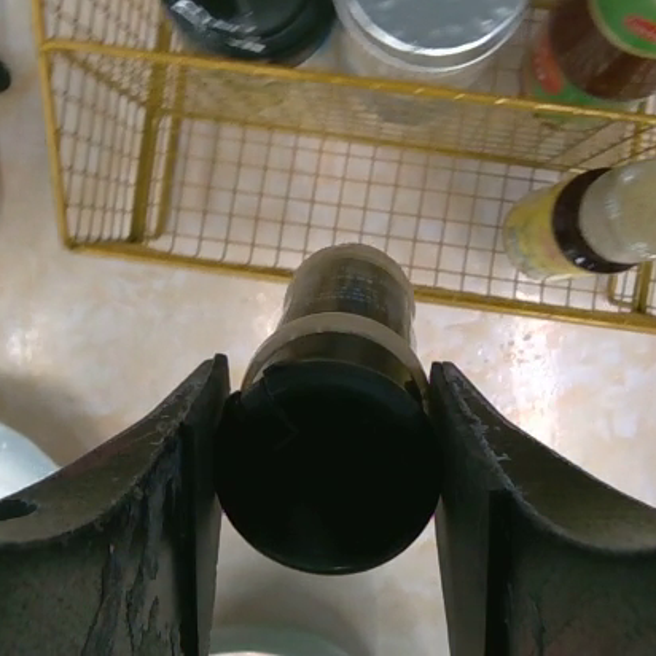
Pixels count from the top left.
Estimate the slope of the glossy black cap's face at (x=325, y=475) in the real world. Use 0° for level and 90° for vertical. 7 deg
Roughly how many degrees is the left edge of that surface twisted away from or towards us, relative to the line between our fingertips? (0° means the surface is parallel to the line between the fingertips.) 2 deg away
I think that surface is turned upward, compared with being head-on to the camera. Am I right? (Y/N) N
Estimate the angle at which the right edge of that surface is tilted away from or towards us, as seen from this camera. 4 deg towards
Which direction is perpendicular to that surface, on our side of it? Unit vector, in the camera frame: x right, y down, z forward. (-0.05, 0.25, -0.97)
